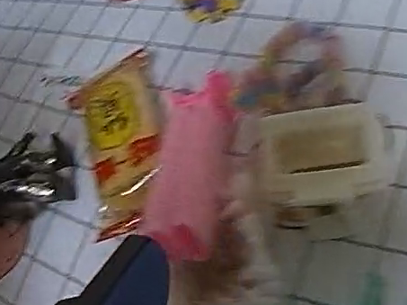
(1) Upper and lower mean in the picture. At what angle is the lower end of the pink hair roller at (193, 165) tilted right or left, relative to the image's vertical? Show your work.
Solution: Ends: lower (179, 260); upper (211, 69)
Result: 9 degrees left.
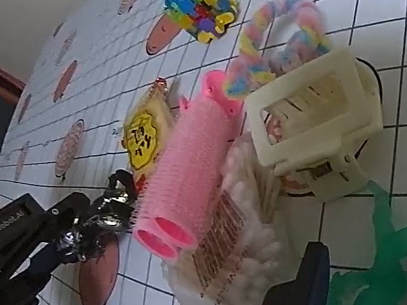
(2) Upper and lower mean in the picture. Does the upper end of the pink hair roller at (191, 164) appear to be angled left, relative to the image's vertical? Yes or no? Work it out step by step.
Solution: Ends: upper (231, 75); lower (158, 255)
Result: No.
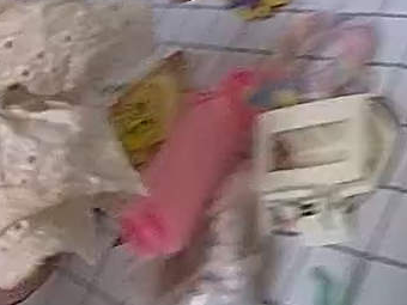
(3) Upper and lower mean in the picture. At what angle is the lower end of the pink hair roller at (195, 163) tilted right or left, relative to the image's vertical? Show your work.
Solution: Ends: lower (141, 257); upper (252, 70)
Result: 30 degrees left.
